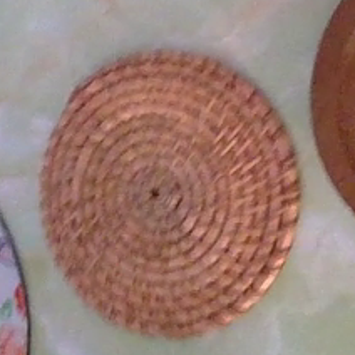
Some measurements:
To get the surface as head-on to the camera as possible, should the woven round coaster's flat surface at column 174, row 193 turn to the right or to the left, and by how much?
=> turn it to the right by 29°
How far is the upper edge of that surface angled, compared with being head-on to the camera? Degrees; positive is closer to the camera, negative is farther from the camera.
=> 3
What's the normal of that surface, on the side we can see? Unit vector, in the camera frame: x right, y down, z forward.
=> x=-0.47, y=0.03, z=-0.88
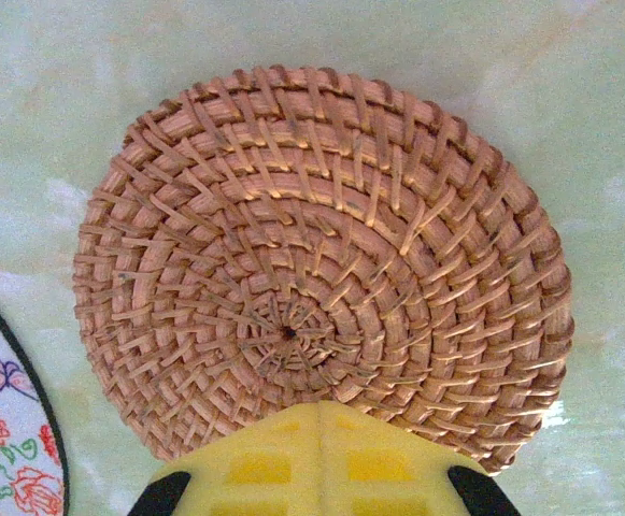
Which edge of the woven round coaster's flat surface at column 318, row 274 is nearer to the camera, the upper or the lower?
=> the upper edge
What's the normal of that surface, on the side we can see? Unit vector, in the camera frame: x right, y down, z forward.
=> x=-0.16, y=0.31, z=-0.94
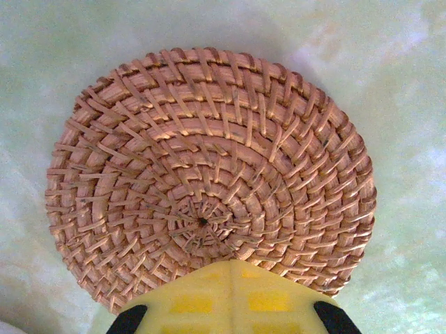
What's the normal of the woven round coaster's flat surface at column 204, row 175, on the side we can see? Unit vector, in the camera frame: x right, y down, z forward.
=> x=-0.04, y=0.30, z=-0.95
